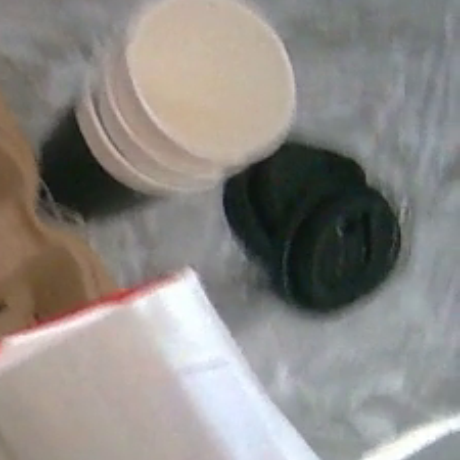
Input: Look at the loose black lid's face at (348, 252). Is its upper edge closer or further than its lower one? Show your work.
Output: Normal (right, down, forward): [0.65, 0.18, -0.74]
Result: Closer
